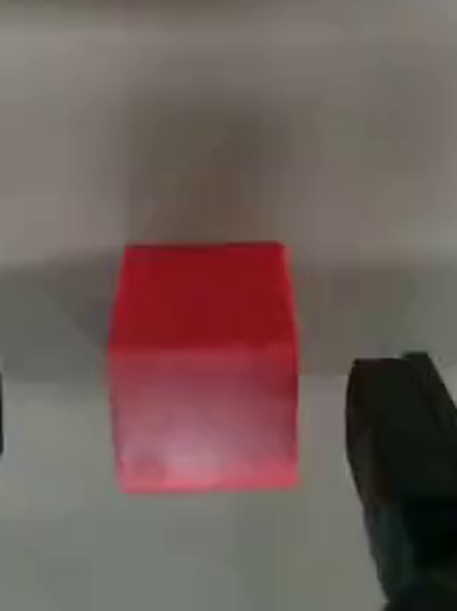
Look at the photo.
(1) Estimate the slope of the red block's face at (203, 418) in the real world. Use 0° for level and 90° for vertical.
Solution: 3 degrees.
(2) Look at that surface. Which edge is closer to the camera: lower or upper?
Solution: The upper edge.
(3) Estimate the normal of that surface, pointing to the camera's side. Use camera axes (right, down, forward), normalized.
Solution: (0.03, 0.53, -0.85)
